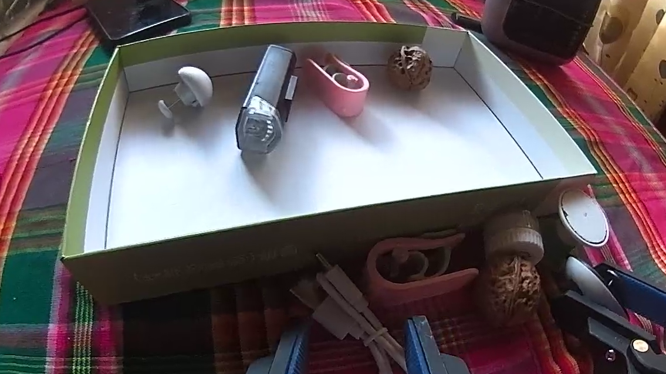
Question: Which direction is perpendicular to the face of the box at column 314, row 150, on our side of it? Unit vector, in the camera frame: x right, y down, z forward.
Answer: (0.13, -0.64, -0.76)

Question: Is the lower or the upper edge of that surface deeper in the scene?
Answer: The upper edge.

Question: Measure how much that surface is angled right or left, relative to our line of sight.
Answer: 7° right.

